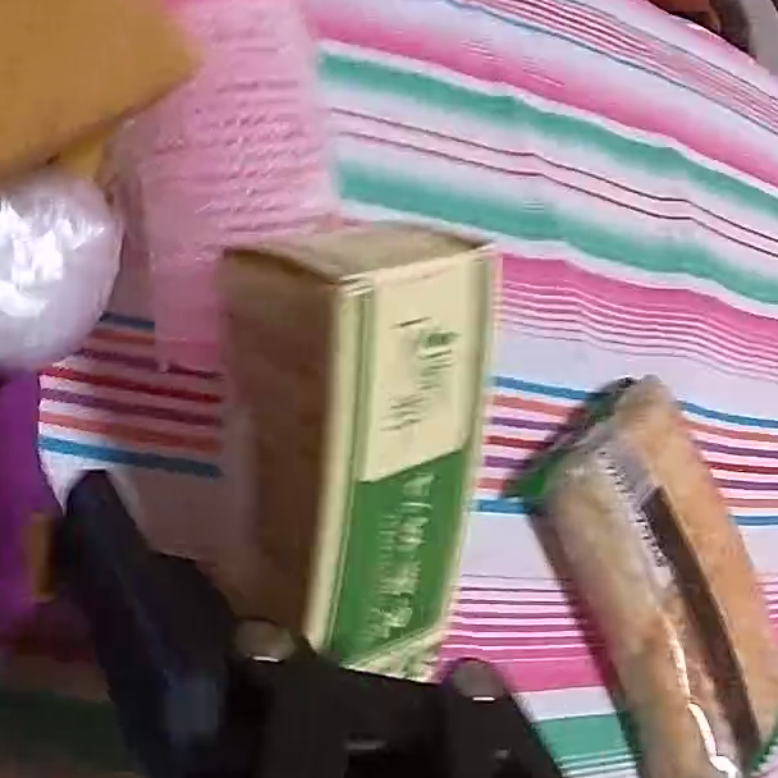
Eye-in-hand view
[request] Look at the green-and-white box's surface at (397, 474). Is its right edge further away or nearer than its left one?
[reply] Further away.
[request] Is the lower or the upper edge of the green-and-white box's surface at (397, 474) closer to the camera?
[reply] Upper.
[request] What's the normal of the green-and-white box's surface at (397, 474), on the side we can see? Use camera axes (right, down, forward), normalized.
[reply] [0.64, 0.30, -0.71]
